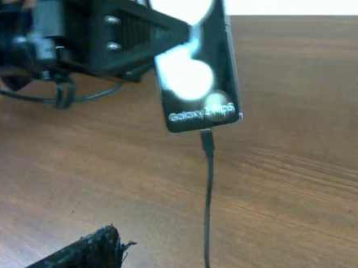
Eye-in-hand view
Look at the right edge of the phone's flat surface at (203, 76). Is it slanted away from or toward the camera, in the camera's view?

toward

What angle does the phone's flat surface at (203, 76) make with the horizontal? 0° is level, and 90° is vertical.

42°

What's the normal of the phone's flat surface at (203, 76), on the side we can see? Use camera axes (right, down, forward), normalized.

[-0.32, 0.10, -0.94]

